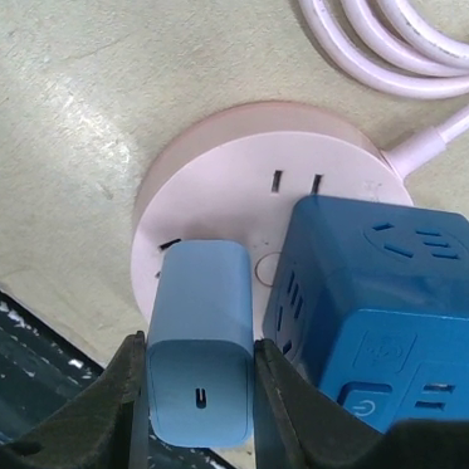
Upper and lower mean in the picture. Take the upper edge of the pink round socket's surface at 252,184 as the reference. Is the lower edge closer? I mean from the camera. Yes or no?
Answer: No.
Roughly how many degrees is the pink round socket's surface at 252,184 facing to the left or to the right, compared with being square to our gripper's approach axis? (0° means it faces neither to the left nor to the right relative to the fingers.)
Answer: Right by 2 degrees.
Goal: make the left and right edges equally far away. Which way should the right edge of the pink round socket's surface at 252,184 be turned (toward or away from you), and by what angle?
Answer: Turn it toward me by 7 degrees.
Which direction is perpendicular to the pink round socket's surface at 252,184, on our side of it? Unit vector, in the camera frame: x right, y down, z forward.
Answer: [0.07, 0.49, -0.87]
